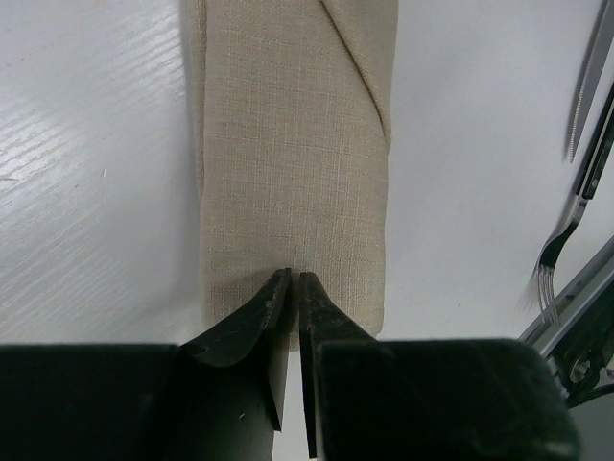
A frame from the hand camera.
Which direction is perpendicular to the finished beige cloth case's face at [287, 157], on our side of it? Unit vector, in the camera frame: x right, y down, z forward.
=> [0.11, 0.07, -0.99]
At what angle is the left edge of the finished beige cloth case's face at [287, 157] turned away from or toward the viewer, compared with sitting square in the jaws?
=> 7 degrees toward the viewer.
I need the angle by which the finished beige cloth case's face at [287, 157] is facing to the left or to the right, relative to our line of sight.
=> 4 degrees to the right.
